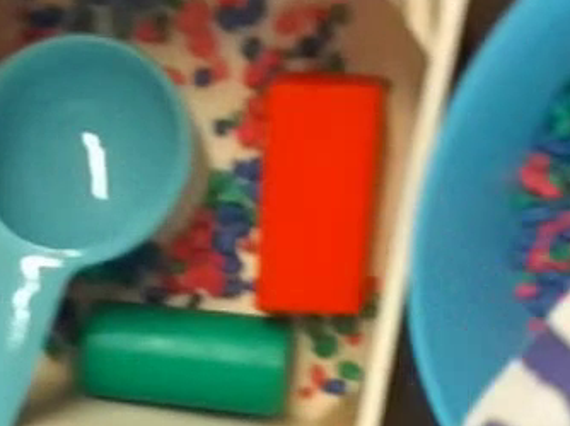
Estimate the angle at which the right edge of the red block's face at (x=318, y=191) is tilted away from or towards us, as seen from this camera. 5 deg towards
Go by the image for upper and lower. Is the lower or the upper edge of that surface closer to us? upper
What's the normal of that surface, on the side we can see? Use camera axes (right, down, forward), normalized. x=-0.12, y=0.16, z=-0.98
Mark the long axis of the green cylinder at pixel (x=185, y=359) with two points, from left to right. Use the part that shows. (x=78, y=348) and (x=292, y=369)
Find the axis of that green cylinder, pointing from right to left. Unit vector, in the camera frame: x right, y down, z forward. x=-0.99, y=-0.09, z=0.10
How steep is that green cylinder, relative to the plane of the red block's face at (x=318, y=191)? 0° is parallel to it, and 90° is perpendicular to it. 1 deg
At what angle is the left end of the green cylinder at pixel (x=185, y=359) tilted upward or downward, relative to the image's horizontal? 6 deg up
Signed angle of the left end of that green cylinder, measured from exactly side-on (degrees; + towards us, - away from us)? -9
